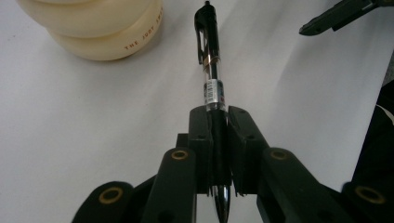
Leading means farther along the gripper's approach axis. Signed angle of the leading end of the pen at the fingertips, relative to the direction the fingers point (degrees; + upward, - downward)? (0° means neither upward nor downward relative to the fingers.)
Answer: 51
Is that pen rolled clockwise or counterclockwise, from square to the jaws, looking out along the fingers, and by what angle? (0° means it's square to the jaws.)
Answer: CCW by 4 degrees
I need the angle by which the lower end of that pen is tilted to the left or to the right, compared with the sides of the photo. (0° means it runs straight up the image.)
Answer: right by 5 degrees
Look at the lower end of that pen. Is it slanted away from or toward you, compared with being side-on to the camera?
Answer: toward
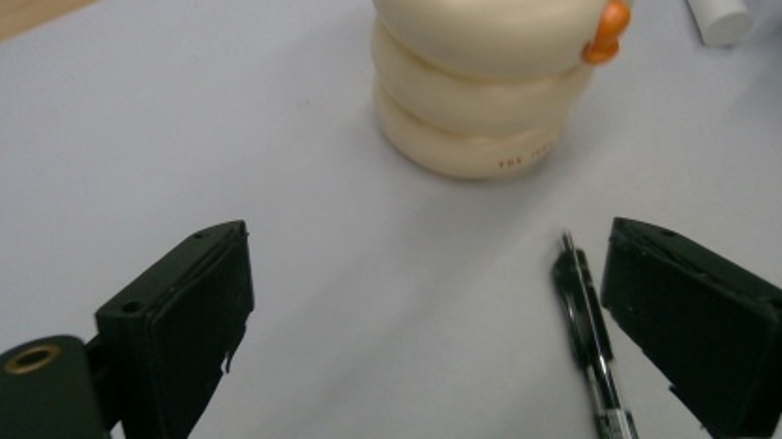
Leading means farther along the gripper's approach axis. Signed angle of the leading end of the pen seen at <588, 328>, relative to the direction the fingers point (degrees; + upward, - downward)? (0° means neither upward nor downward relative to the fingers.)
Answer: 44
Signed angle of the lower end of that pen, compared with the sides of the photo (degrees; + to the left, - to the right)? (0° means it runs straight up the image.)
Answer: -15
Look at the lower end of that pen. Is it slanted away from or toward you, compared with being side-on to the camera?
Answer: toward
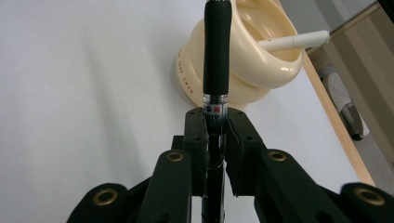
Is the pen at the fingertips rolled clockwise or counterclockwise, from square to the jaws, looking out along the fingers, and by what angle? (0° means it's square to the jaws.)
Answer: 0 degrees
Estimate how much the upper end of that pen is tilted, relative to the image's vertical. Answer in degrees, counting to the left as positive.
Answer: -1
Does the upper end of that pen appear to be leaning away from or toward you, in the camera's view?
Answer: toward
